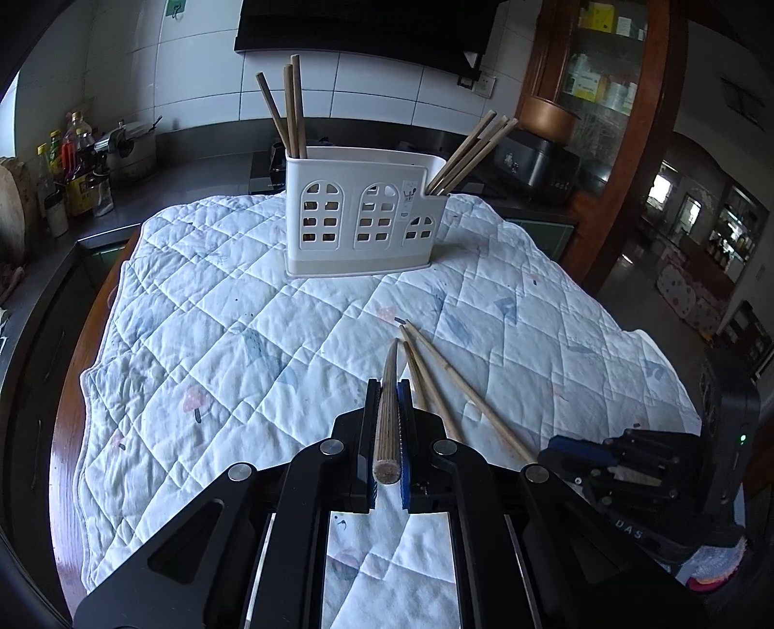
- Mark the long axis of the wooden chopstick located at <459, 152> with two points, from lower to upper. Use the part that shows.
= <425, 193> and <494, 111>
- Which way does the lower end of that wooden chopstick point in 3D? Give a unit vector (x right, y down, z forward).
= [-0.39, 0.33, 0.86]
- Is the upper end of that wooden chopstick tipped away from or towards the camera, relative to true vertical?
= towards
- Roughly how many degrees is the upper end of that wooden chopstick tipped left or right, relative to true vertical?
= 22 degrees right
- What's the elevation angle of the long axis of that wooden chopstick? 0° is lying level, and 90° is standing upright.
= 61 degrees
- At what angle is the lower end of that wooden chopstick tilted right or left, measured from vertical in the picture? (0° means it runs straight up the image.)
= 40 degrees left
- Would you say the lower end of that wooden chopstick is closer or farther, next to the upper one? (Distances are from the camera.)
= farther
